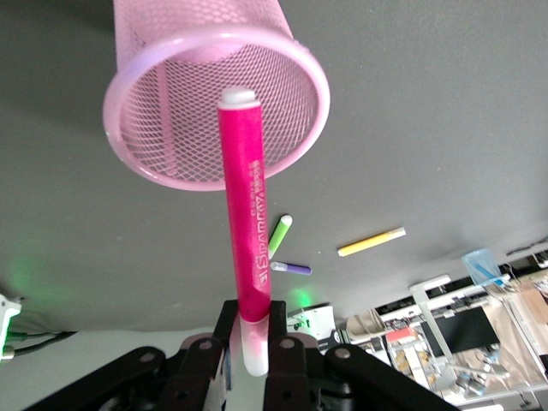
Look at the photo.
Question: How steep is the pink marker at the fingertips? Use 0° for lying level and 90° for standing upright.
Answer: 33 degrees

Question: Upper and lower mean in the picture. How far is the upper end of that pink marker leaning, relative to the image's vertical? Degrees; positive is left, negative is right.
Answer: 4

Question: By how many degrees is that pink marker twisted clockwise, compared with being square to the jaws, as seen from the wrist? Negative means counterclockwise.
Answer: 0

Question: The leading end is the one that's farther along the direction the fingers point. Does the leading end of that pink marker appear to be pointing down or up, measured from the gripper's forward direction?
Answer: down

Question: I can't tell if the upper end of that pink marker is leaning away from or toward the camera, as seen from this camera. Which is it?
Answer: toward

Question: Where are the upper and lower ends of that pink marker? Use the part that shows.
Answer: (240, 87) and (259, 375)

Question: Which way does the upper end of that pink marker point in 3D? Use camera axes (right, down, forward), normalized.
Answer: [-0.02, -0.89, -0.46]

